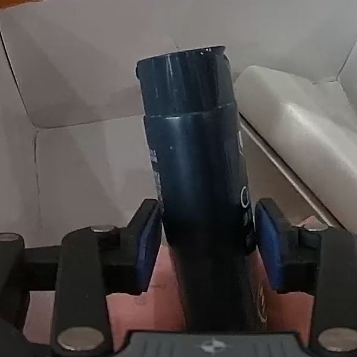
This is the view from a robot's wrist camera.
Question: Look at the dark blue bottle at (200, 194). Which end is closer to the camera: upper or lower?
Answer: The upper end.

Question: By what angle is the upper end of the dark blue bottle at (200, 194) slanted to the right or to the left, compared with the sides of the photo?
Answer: To the left by 8°.

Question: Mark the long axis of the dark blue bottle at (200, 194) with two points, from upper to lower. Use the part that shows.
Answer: (182, 50) and (220, 336)

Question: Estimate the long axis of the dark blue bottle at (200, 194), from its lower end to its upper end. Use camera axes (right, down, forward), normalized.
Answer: [-0.13, -0.97, -0.22]

